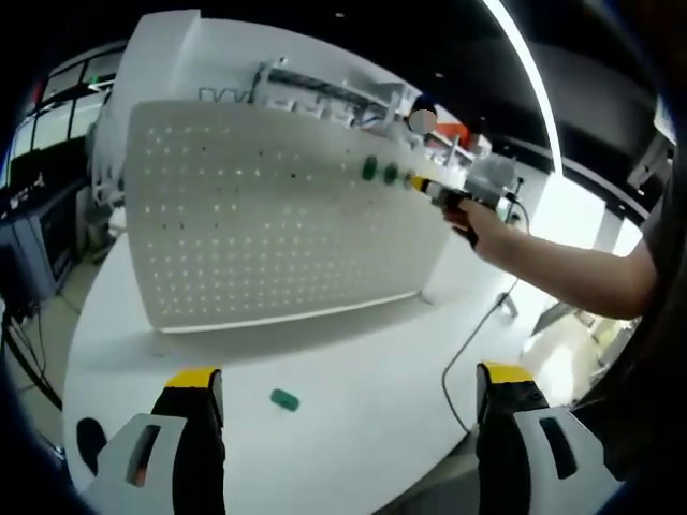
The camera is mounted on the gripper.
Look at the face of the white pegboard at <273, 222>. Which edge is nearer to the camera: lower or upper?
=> the upper edge
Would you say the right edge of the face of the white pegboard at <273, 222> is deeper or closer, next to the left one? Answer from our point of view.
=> deeper
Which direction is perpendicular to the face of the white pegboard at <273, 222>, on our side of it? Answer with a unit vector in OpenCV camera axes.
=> x=0.49, y=0.50, z=-0.71
